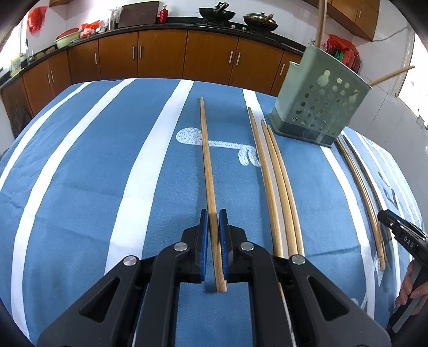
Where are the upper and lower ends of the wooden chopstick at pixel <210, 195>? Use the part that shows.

<201, 97> and <220, 292>

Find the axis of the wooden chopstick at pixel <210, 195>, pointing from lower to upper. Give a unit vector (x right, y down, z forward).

[-0.10, -0.78, 0.62]

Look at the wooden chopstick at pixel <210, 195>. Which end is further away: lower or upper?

The upper end.

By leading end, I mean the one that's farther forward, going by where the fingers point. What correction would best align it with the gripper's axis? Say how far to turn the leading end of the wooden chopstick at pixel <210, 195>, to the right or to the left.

Turn it 7 degrees to the right.

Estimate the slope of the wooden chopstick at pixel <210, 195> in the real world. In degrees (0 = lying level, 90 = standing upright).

0 degrees.

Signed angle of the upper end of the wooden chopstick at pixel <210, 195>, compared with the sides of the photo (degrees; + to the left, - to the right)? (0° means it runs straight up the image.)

6

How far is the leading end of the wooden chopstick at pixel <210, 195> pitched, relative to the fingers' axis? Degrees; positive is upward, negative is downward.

36

